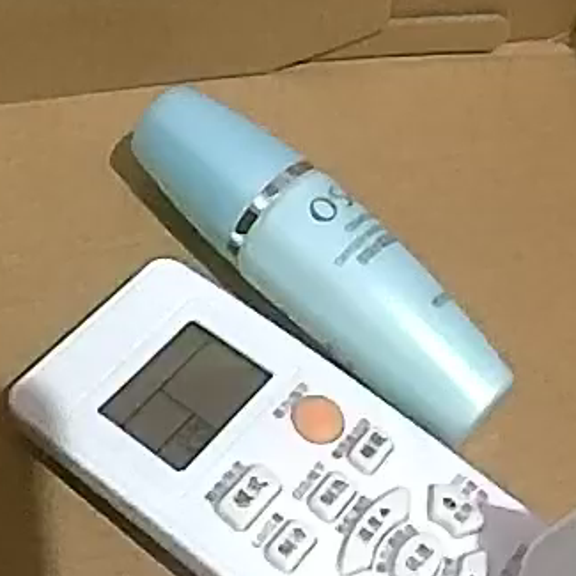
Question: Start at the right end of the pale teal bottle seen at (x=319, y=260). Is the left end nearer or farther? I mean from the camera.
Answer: farther

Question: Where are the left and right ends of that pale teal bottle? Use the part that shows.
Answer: (x=144, y=113) and (x=484, y=417)

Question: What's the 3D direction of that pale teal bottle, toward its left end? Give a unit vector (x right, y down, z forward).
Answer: (-0.73, -0.64, 0.24)

